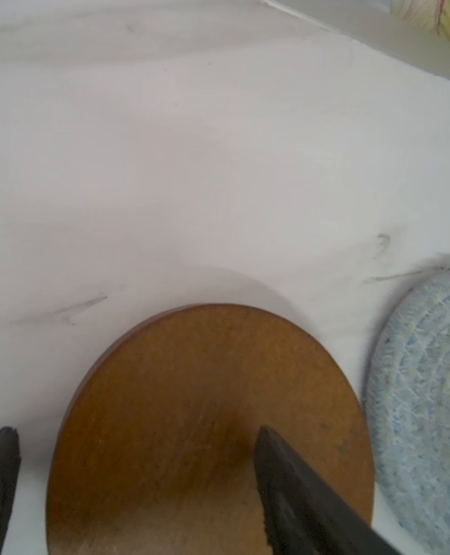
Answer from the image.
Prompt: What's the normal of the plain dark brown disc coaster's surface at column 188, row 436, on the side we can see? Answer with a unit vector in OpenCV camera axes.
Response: (0.42, -0.04, -0.91)

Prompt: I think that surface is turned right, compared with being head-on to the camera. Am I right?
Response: Yes

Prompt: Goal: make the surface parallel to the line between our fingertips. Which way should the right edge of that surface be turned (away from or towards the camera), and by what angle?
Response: Turn it towards the camera by 9°

